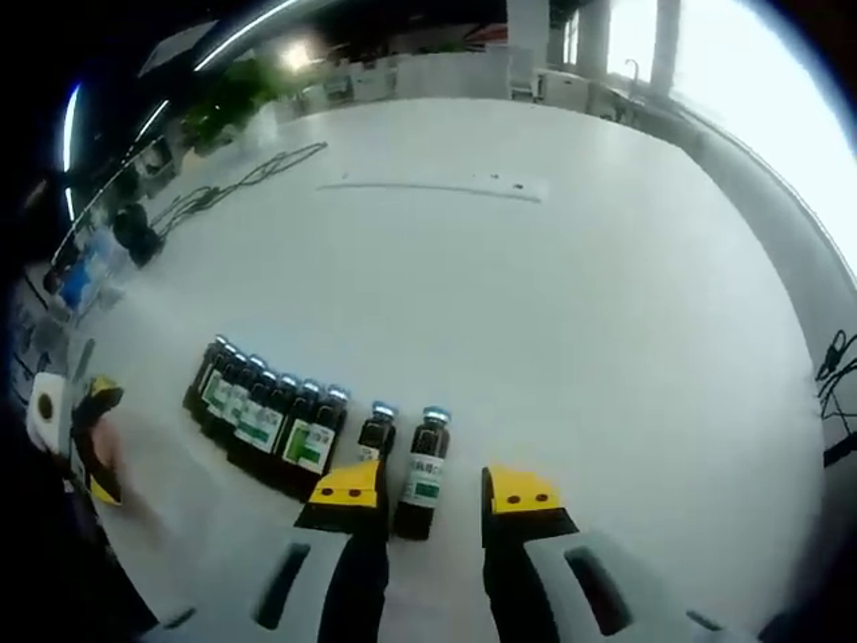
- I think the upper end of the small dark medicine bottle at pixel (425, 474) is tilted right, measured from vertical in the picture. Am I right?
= yes
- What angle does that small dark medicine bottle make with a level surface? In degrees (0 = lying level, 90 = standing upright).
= 1 degree
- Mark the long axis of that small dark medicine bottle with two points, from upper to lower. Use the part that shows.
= (438, 407) and (410, 539)
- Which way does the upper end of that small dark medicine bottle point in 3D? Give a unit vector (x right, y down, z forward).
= x=0.21, y=-0.81, z=0.55
